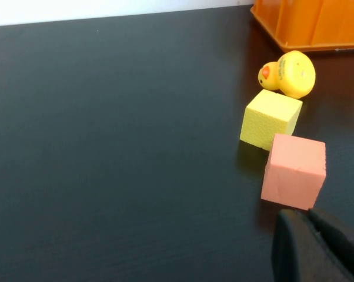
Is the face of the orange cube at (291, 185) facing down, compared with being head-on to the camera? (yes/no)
yes

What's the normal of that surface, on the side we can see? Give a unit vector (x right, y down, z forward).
x=-0.34, y=0.54, z=-0.77

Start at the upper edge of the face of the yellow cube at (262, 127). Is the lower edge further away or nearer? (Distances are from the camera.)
further away

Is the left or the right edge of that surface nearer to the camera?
the right edge

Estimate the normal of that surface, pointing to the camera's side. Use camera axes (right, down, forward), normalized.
x=-0.56, y=0.49, z=-0.67

